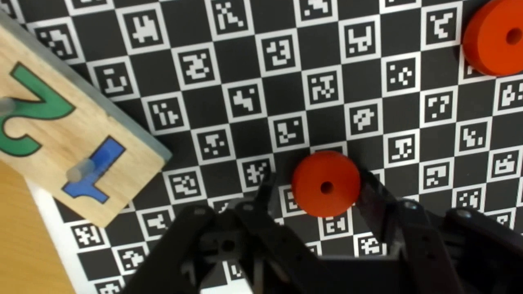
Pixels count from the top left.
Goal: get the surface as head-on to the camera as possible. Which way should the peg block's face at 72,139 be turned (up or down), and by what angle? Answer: Turn it 21 degrees up
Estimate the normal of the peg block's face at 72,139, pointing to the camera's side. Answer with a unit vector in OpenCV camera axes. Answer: x=0.03, y=0.33, z=-0.94
